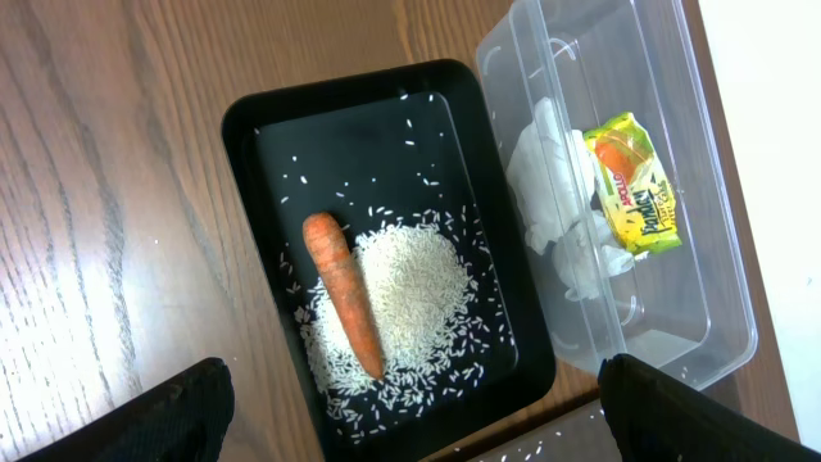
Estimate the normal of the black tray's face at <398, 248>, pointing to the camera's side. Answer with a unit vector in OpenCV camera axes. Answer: (0.30, -0.03, -0.95)
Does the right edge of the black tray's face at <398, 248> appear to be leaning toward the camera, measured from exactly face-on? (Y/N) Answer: N
